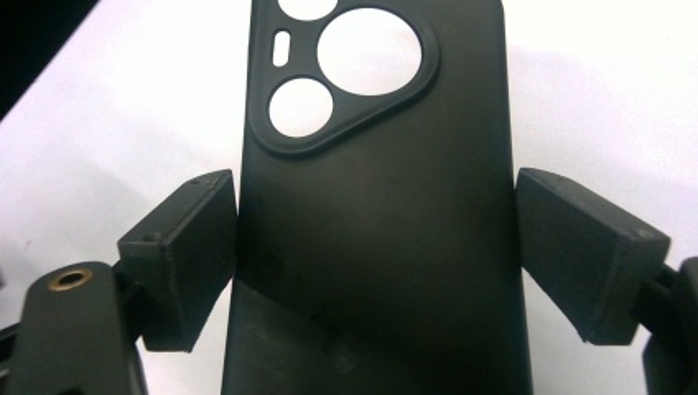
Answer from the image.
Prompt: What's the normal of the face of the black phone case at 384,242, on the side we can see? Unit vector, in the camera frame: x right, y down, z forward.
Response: (-0.03, -0.21, -0.98)

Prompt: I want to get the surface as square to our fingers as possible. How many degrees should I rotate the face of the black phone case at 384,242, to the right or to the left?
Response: Turn it 3 deg right

